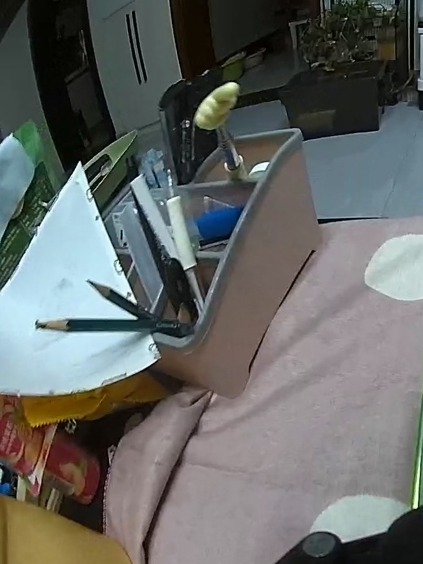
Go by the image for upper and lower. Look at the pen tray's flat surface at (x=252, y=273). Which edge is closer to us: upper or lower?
The upper edge
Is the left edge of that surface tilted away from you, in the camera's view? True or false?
False
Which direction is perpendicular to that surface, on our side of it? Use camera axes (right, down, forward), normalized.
(0.74, 0.13, -0.66)
